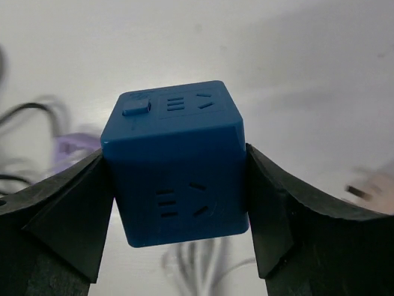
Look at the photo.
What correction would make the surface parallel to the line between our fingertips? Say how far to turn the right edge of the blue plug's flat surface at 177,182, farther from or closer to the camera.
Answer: Turn it 2° closer to the camera
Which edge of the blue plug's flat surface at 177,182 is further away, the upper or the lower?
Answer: The lower edge
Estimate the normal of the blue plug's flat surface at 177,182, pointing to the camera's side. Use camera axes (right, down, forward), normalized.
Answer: (0.05, 0.48, -0.88)
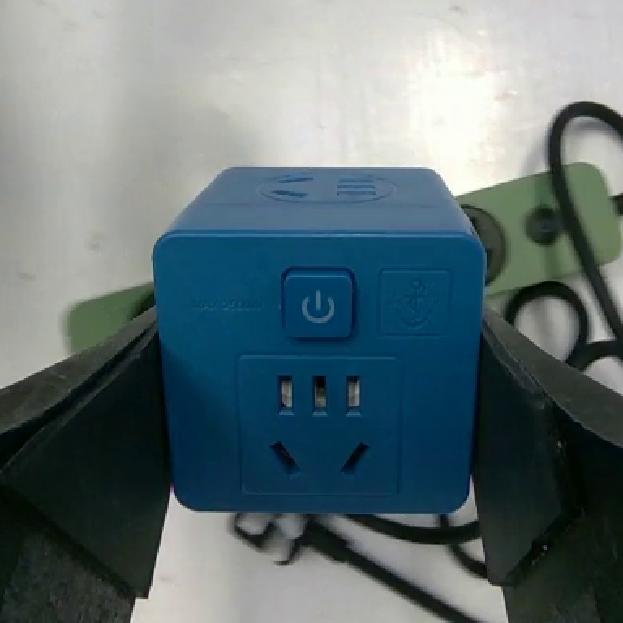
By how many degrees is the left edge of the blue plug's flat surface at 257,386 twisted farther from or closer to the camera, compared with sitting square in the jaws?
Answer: 0°
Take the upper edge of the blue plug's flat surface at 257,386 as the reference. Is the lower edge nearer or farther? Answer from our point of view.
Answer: Farther
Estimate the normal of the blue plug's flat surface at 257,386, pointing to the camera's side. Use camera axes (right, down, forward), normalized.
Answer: (-0.06, 0.36, -0.93)
